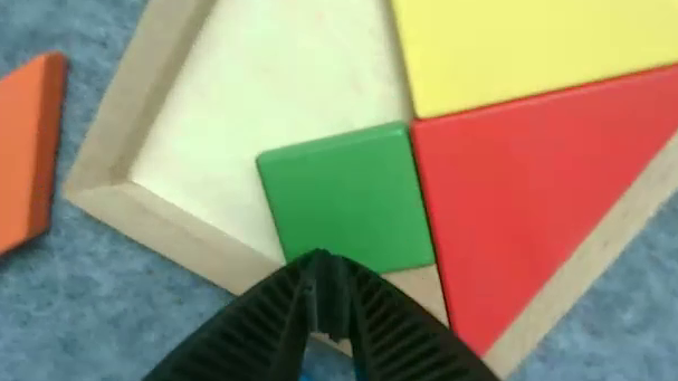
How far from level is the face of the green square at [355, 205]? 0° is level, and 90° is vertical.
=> 2°.
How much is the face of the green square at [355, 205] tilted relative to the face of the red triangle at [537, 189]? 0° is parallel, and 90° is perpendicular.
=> 2°.
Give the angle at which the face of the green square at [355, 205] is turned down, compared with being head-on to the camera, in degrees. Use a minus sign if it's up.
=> 21
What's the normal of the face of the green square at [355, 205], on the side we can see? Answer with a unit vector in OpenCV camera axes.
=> x=-0.12, y=0.33, z=-0.94
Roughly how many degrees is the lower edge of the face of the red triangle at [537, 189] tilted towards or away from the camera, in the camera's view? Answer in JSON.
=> {"direction": "away", "degrees": 18}
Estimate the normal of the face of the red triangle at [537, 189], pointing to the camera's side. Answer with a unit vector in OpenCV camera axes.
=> x=-0.10, y=0.30, z=-0.95
